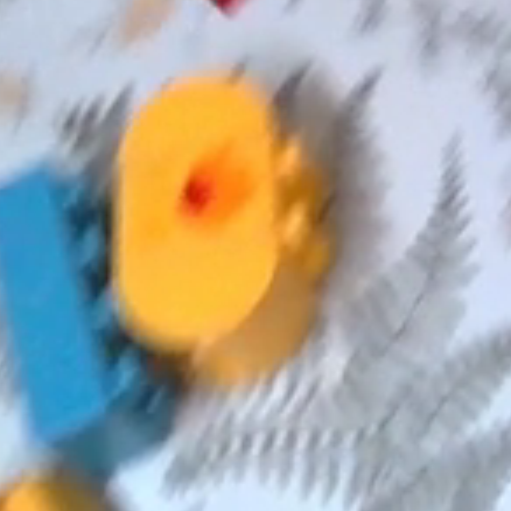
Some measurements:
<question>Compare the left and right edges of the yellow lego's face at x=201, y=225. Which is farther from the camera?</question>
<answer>Left</answer>
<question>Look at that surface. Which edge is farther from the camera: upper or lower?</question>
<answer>Upper</answer>
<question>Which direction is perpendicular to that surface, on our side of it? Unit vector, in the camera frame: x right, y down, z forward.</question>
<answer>[-0.32, -0.33, -0.89]</answer>
